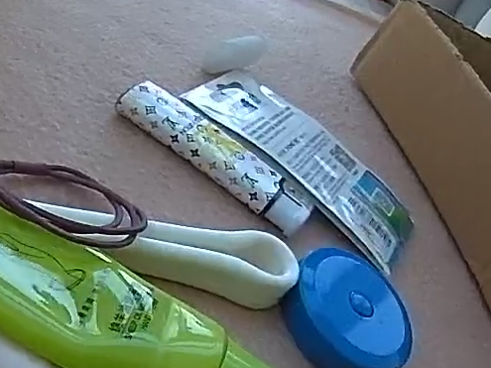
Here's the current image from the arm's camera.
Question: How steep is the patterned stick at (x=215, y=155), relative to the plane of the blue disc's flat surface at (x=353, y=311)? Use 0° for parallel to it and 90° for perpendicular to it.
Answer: 1°.

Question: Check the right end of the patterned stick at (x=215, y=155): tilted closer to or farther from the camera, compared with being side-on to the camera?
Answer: Closer.

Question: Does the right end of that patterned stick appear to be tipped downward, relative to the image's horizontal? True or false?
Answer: True.

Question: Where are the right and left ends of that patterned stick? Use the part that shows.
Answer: (x=301, y=224) and (x=125, y=90)

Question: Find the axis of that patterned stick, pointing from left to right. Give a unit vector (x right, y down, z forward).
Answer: [0.78, 0.63, -0.09]

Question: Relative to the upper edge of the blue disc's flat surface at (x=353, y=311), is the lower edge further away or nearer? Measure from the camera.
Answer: Nearer.

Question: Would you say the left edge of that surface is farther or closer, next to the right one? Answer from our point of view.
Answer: Closer.

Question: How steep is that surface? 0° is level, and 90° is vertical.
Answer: 1°.

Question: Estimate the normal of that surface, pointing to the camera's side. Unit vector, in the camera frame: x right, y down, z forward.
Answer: [0.46, -0.67, -0.58]

